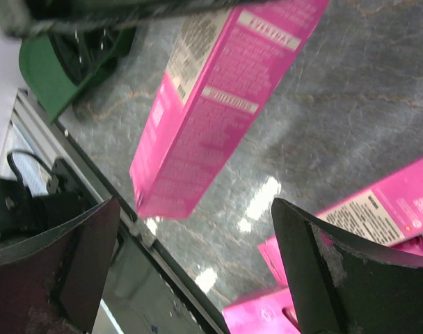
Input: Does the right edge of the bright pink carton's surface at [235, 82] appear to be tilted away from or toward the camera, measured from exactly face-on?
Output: Away.
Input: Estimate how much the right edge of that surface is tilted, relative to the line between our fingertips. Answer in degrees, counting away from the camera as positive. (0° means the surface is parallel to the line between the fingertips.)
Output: 9
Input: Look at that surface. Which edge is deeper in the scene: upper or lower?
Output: Lower.
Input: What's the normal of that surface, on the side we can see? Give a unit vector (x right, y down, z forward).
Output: (0.20, 0.70, -0.69)
